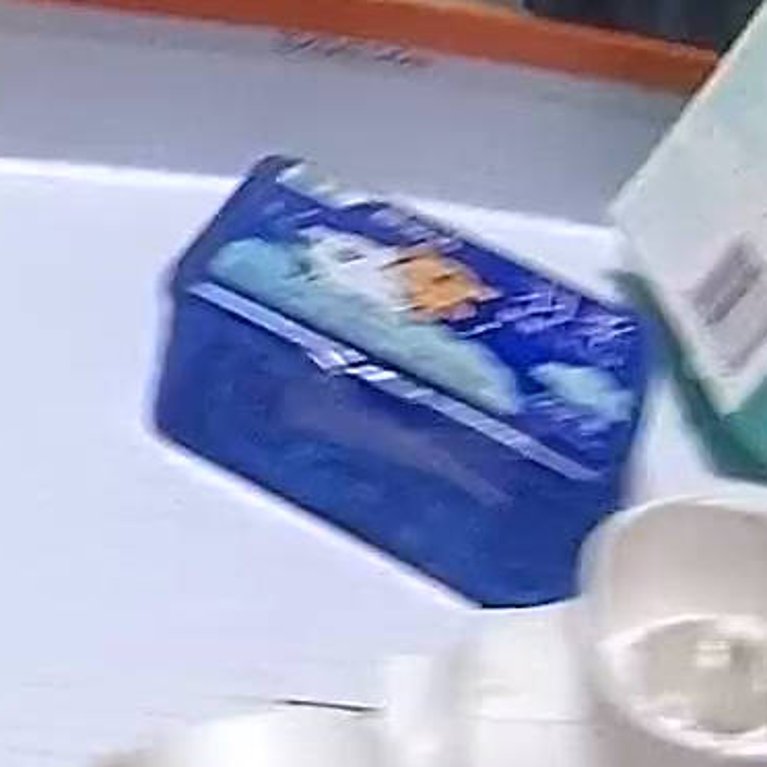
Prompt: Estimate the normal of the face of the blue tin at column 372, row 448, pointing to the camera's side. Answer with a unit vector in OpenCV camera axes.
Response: [-0.25, 0.45, -0.86]

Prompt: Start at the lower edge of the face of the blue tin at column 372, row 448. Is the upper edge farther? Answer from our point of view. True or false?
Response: false

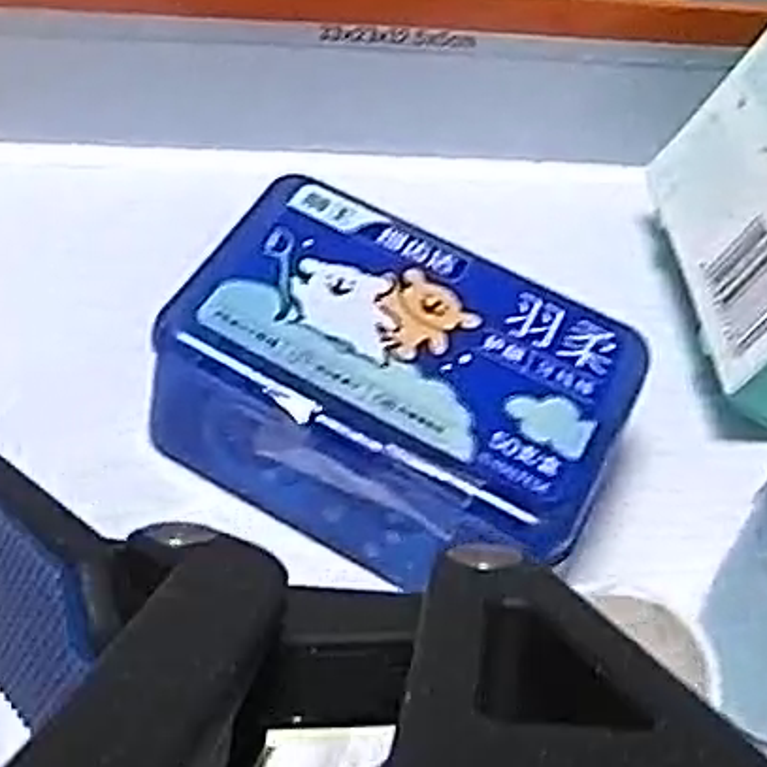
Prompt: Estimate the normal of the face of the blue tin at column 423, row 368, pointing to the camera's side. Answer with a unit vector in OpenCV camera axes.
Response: [0.19, -0.66, -0.72]

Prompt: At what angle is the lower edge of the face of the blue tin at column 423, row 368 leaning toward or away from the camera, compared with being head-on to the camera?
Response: 43° toward the camera

